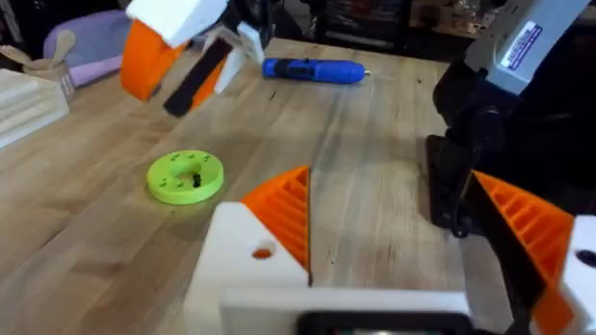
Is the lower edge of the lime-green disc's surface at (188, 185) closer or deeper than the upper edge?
closer
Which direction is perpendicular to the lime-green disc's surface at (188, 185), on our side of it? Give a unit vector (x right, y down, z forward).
x=0.03, y=-0.80, z=-0.60
